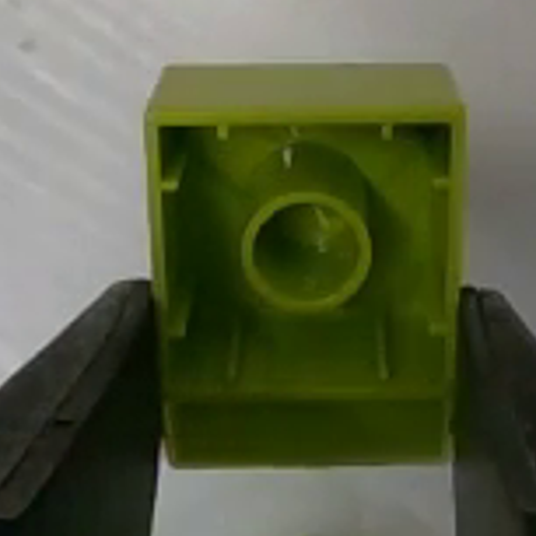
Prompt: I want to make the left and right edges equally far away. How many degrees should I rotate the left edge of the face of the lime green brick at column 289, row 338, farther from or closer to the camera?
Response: turn it closer to the camera by 3 degrees

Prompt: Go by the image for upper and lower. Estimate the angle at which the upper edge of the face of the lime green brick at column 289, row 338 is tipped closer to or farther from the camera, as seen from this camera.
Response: closer by 21 degrees

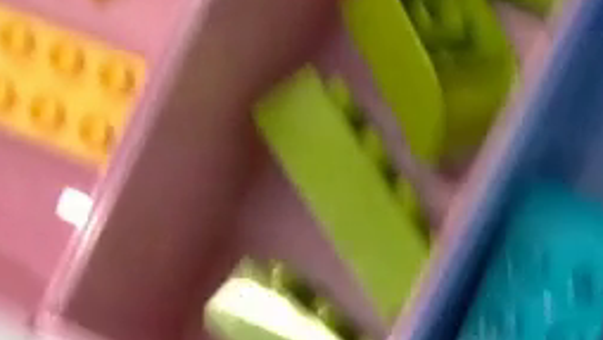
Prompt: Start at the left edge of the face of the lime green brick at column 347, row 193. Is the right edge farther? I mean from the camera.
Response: no

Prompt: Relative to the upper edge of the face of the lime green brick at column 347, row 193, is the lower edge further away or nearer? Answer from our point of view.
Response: nearer

